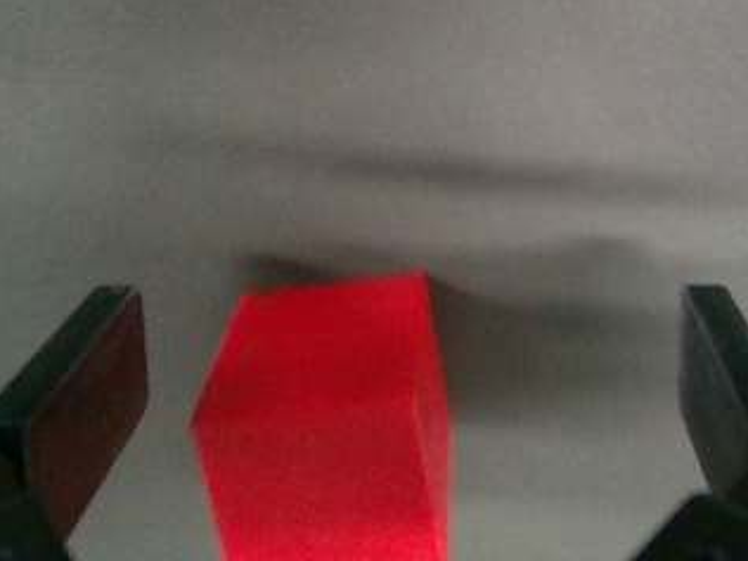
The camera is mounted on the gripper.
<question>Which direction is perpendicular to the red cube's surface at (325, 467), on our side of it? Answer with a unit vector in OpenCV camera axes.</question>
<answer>(-0.05, 0.49, -0.87)</answer>
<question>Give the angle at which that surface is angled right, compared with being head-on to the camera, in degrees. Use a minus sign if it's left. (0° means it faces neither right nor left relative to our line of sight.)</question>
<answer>-7</answer>
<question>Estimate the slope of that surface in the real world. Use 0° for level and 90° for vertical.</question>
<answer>0°</answer>
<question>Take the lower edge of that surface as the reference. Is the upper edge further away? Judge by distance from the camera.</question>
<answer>No</answer>
